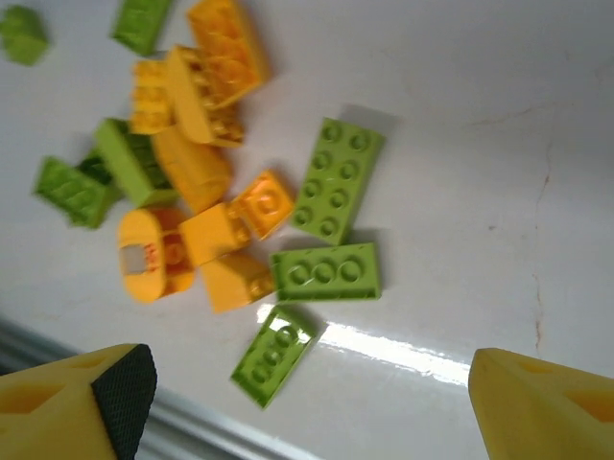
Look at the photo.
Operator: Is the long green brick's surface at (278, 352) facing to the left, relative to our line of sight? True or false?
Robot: True.
